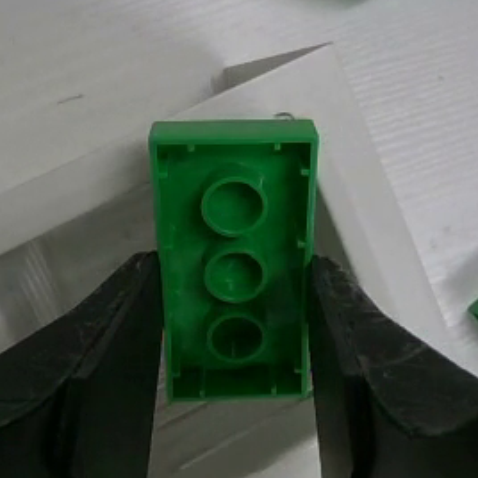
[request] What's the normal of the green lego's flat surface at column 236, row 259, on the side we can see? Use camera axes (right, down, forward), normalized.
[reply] x=0.04, y=0.49, z=-0.87
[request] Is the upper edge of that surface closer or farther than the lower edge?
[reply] closer
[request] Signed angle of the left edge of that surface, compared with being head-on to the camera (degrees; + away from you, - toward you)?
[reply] -2
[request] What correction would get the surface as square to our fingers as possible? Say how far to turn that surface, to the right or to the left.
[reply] turn it 4° to the left
